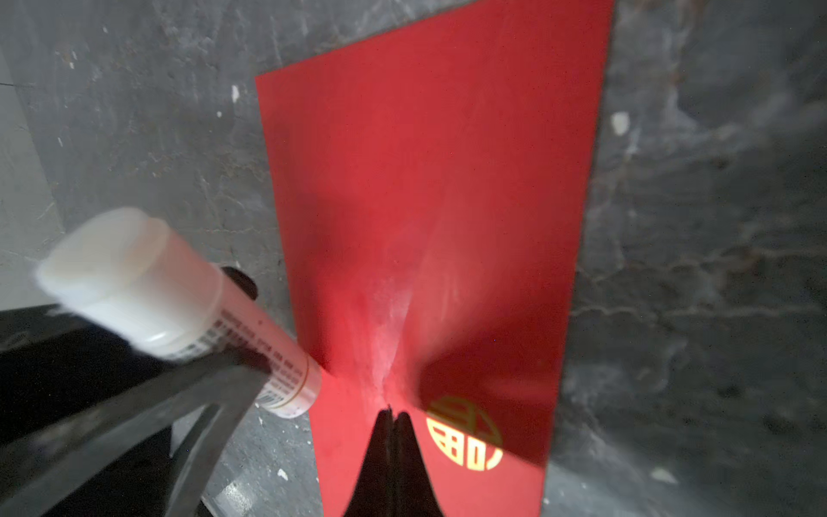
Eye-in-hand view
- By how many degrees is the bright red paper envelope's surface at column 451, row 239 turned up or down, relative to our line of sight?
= 14° down
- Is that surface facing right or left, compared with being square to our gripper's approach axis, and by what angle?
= 34° left
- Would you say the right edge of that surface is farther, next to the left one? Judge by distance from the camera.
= no
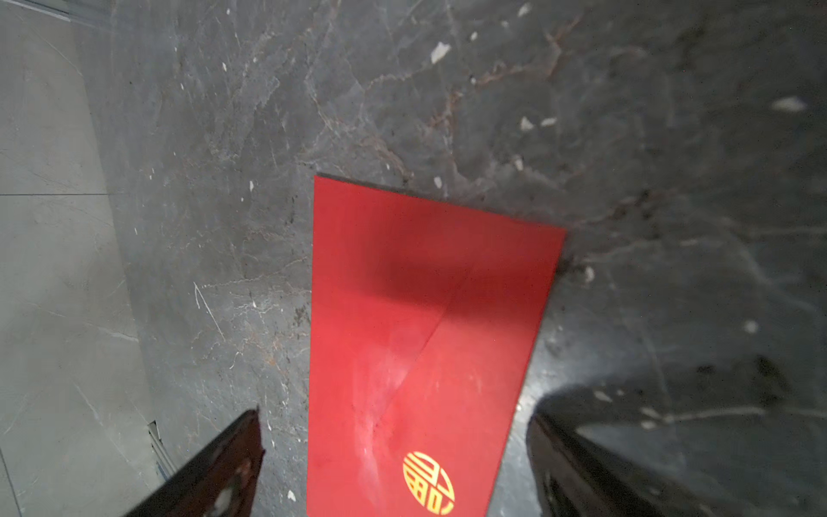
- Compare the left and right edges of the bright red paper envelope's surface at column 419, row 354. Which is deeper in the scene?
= the left edge
